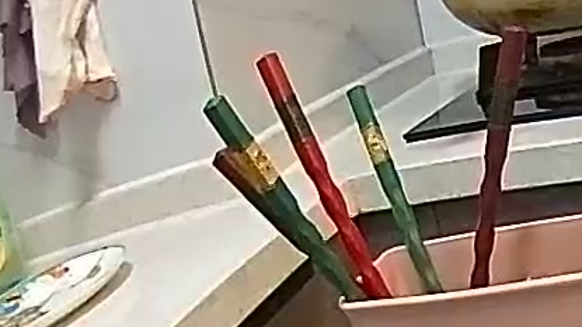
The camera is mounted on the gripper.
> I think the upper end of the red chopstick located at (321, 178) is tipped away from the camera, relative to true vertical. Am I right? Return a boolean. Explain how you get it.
Ends: upper (265, 54); lower (382, 301)
Axis, lower to upper (right, down, forward): x=-0.46, y=-0.89, z=0.02
Up: x=-0.32, y=-0.93, z=-0.16
Result: true
